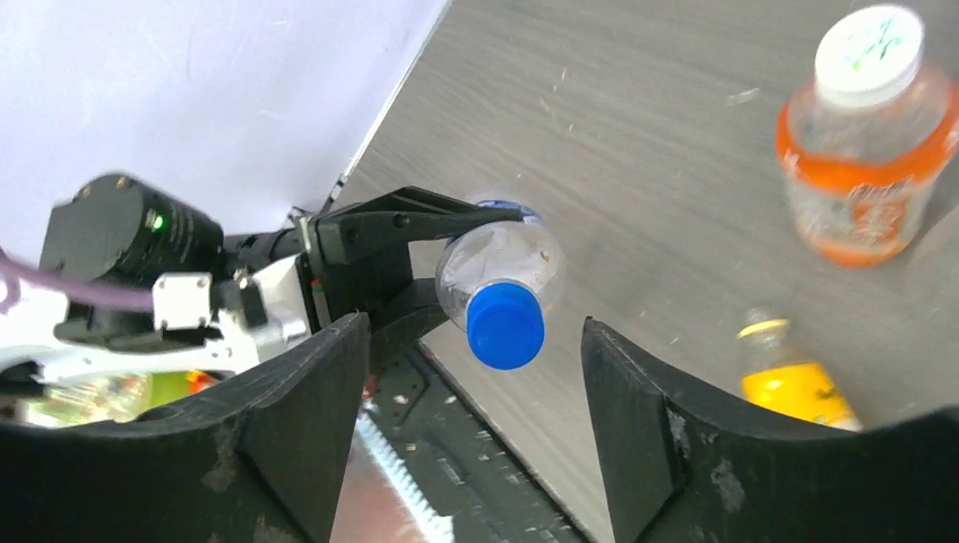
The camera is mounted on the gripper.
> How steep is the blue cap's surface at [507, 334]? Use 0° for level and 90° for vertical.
38°
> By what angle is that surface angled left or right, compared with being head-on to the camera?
5° left
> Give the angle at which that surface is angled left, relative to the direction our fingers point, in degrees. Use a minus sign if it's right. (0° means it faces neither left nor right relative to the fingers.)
10
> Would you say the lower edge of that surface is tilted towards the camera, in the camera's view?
no
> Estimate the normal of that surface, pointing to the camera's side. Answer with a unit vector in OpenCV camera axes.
x=-0.14, y=0.22, z=-0.96
